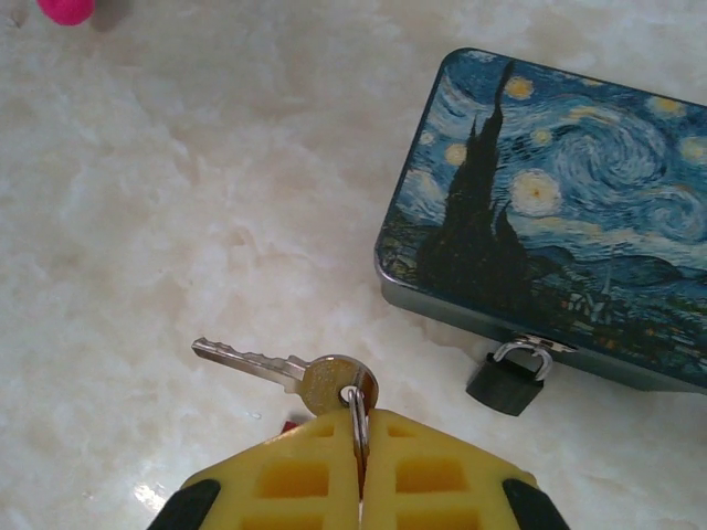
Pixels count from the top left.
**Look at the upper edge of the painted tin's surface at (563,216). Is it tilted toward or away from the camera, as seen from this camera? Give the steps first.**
Normal (right, down, forward): (-0.07, -0.25, -0.97)
Result: Away from the camera.

